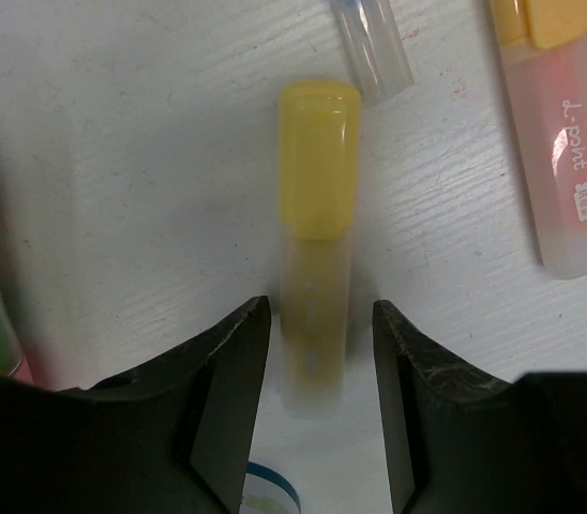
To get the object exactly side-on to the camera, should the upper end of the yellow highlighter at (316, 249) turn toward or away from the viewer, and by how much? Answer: Turn it away from the viewer by 26 degrees.
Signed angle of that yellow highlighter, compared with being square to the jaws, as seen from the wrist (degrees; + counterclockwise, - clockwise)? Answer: -3
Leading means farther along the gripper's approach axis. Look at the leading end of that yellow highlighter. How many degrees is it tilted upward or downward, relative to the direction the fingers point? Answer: Upward by 63 degrees.
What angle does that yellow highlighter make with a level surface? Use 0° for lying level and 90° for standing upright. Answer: 2 degrees.
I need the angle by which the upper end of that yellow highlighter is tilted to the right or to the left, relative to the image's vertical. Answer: To the right by 2 degrees.
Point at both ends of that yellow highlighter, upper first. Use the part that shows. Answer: (321, 80) and (311, 415)
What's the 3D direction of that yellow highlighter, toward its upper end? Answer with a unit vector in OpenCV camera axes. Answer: x=0.01, y=-0.92, z=-0.39
